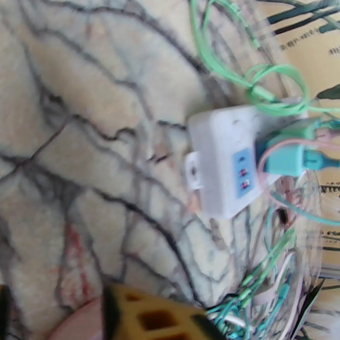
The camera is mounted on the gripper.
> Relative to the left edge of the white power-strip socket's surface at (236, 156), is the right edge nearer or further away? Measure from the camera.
further away
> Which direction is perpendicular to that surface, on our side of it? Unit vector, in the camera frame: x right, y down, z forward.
x=0.68, y=-0.01, z=-0.73
